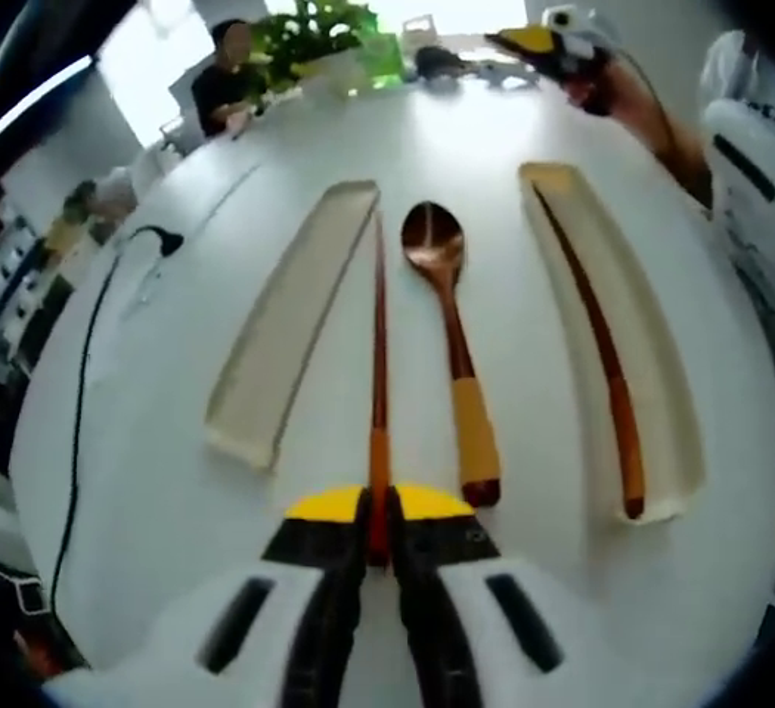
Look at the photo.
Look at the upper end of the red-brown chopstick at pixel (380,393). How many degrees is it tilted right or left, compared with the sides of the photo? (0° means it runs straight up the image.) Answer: 0 deg
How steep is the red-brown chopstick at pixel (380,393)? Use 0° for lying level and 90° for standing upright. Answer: 3 deg
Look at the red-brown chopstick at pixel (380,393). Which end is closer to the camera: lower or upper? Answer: The lower end
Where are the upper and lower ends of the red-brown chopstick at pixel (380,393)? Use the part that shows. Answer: (381,217) and (378,567)
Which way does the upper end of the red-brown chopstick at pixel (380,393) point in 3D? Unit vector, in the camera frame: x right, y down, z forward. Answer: x=-0.01, y=-0.82, z=0.57
